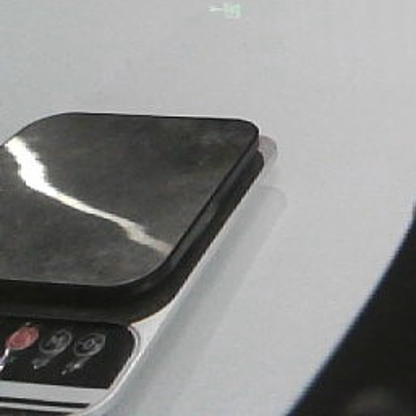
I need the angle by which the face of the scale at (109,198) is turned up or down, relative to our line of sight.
up by 58 degrees

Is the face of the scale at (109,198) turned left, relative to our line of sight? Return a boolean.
true

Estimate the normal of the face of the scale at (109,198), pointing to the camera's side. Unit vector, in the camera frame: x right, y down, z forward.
(-0.17, -0.82, -0.55)

